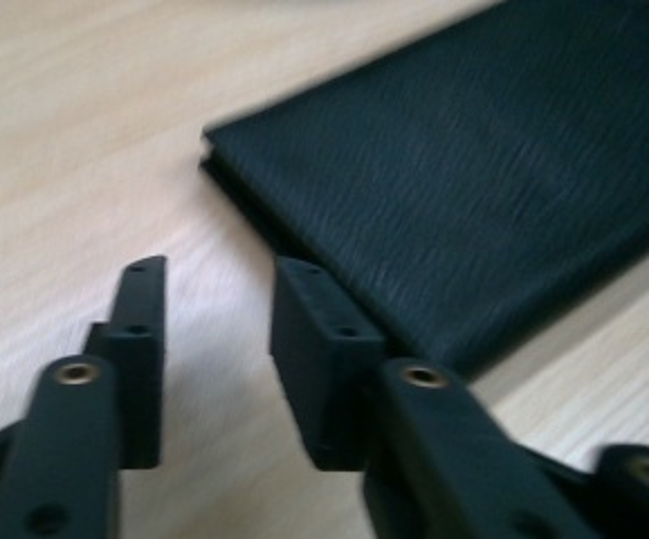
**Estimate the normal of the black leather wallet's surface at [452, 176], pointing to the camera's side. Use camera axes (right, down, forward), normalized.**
(0.25, -0.51, -0.82)

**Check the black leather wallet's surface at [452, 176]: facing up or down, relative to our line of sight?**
Up.

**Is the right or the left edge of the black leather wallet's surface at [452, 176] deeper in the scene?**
Right.

